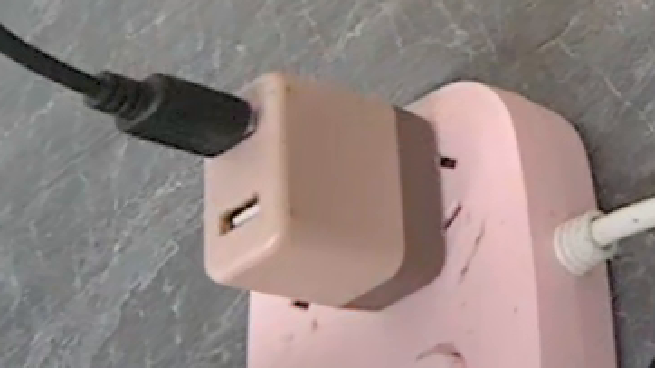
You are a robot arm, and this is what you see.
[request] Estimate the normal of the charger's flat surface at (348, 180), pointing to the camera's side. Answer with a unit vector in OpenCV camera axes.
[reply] x=0.61, y=-0.35, z=-0.72
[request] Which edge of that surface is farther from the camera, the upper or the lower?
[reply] Upper.
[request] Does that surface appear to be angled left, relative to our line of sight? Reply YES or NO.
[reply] NO
